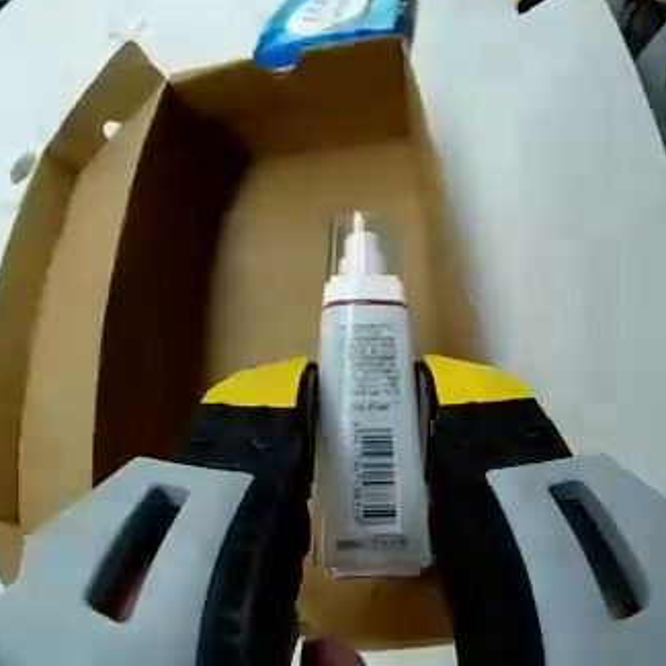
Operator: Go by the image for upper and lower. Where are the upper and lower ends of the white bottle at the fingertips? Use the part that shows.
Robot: (x=358, y=214) and (x=378, y=577)
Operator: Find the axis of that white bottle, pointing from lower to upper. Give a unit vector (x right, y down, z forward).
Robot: x=0.01, y=-0.86, z=0.52
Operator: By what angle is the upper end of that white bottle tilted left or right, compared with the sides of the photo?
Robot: left by 3 deg
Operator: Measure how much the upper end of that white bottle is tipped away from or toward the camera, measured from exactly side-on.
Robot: away by 27 deg
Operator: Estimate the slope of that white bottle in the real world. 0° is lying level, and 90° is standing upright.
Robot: 15 deg
